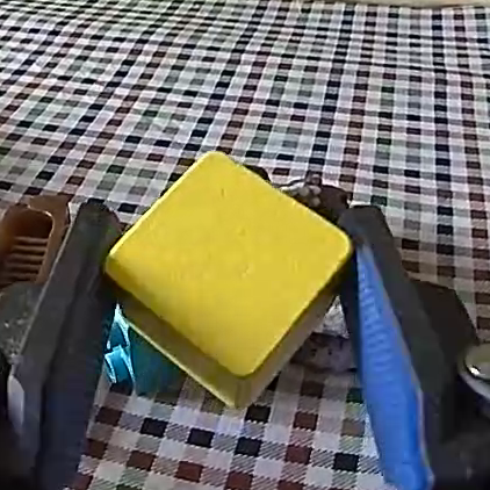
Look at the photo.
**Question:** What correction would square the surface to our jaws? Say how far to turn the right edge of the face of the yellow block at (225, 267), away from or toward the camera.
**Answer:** turn it away from the camera by 1°

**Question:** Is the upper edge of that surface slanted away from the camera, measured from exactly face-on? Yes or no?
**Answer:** yes

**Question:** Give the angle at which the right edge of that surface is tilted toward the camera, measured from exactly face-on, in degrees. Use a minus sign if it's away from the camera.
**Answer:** 1

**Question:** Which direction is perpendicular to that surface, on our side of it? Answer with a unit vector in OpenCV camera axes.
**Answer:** x=0.01, y=-0.40, z=-0.92

